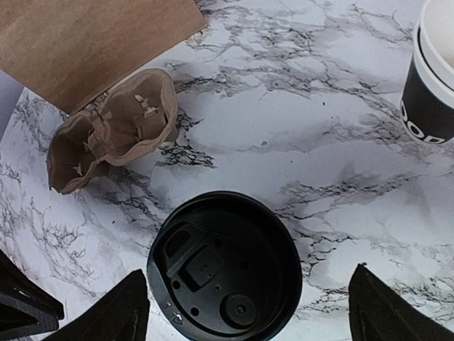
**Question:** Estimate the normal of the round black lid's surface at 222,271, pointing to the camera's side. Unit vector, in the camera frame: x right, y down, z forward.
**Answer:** [-0.30, -0.20, -0.93]

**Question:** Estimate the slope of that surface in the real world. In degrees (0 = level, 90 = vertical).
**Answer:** 3°

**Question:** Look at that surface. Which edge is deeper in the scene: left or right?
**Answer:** left

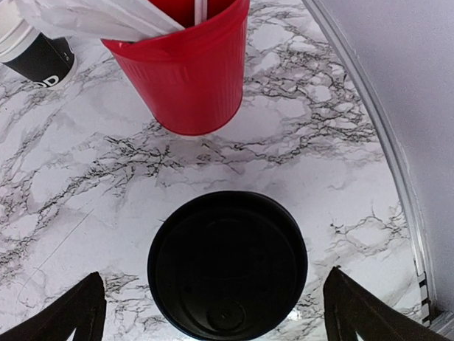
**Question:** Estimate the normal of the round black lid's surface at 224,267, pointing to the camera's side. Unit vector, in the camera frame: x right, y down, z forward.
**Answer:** [-0.01, -0.14, -0.99]

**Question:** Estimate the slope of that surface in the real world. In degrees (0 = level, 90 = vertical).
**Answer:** 4°

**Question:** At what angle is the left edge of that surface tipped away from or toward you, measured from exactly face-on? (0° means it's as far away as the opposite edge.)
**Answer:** 1° away

